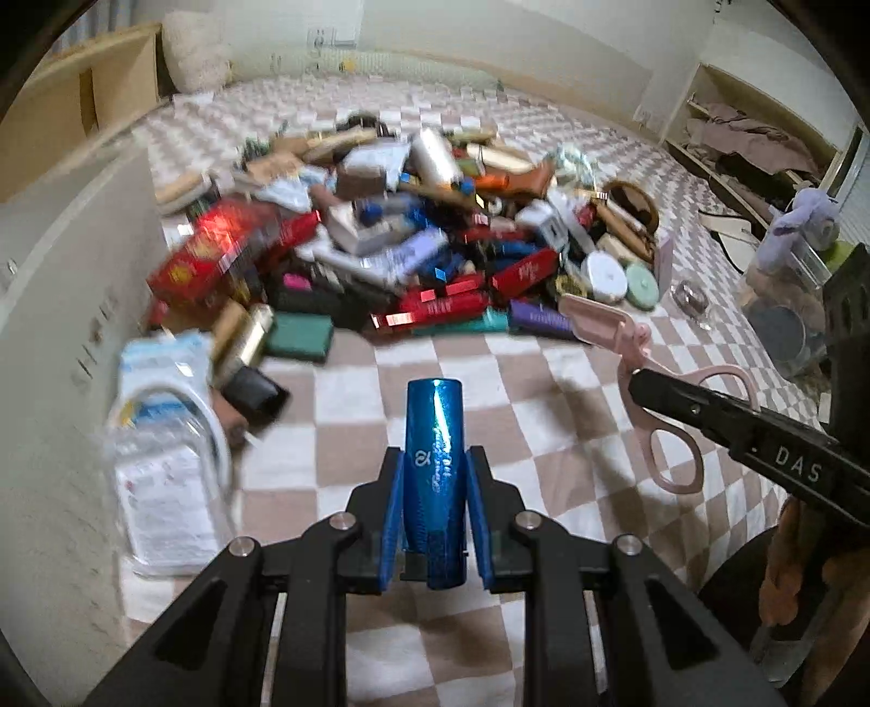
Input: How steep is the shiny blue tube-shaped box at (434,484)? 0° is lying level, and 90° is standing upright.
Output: 2°
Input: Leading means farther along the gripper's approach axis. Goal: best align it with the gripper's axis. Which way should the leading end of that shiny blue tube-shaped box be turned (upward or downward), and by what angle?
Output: Turn it downward by 45°
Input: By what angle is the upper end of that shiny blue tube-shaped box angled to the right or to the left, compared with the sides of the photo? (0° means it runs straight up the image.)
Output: To the right by 1°
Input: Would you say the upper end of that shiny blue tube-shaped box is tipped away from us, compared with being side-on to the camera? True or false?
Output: True
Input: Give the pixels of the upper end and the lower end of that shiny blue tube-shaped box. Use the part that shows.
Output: (435,378) and (432,590)
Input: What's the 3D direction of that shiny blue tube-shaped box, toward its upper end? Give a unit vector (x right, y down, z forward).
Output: x=0.01, y=-0.84, z=0.54
